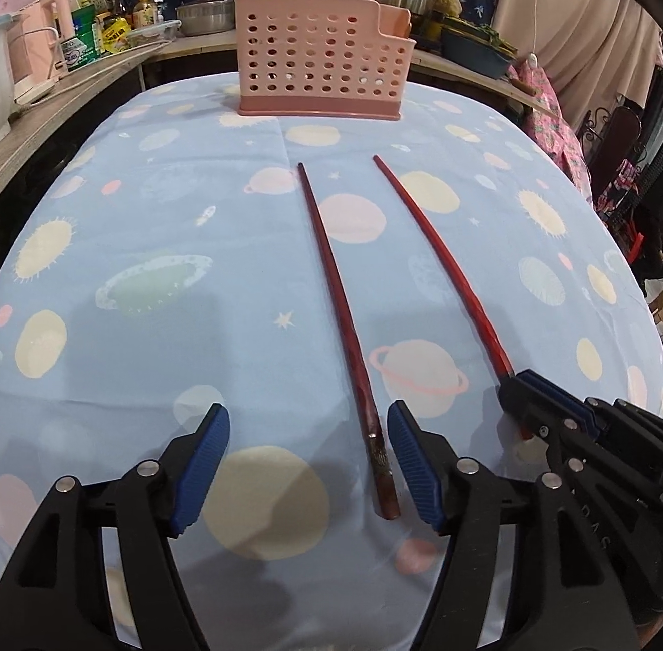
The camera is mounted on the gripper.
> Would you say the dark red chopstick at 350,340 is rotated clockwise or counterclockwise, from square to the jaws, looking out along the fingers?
counterclockwise
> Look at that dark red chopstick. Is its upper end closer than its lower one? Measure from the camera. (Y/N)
N
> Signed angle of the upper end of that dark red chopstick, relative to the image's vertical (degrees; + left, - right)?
14
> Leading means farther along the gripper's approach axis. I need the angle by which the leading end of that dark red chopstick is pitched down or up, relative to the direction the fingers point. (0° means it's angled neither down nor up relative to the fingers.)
46° up
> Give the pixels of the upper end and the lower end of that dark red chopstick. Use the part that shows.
299,163 and 391,519
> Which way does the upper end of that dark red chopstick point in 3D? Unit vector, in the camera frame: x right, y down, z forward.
[-0.21, -0.87, 0.45]
